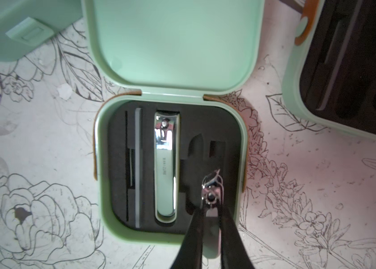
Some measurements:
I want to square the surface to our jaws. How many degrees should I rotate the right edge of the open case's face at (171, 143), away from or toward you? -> Turn it toward me by 3°
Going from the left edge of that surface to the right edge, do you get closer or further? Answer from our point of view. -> Closer
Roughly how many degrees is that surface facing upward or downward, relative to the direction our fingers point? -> Up by 14°
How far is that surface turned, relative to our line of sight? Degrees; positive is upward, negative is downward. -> -17
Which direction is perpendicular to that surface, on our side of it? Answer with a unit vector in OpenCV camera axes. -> (-0.11, 0.24, -0.97)
